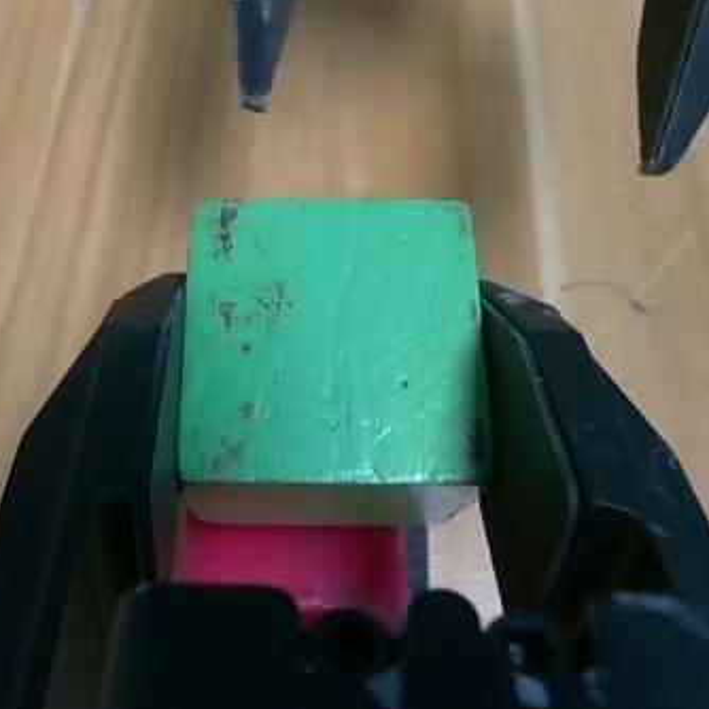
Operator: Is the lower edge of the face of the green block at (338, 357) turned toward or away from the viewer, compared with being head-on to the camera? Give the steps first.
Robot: Normal (right, down, forward): [0.08, -0.33, -0.94]
Result: Toward
